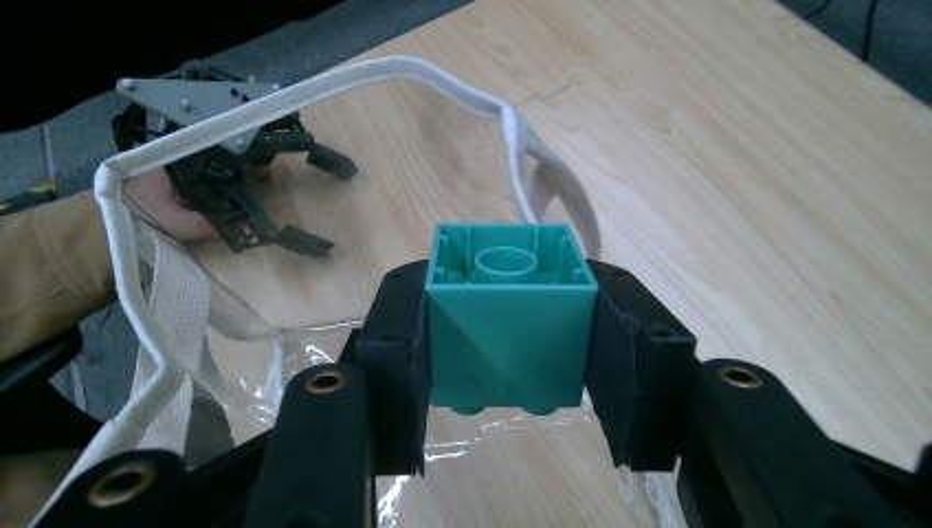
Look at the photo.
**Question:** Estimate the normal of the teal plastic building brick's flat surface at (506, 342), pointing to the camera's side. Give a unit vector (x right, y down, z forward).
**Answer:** [-0.01, 0.33, -0.95]

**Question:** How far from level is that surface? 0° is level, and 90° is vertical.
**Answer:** 46 degrees.

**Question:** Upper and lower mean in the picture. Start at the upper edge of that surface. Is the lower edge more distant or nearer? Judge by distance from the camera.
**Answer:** More distant.

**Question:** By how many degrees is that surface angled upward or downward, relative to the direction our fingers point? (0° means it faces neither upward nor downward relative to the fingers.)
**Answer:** 1 degree down.

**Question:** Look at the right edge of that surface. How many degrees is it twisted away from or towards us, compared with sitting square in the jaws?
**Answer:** 1 degree towards.

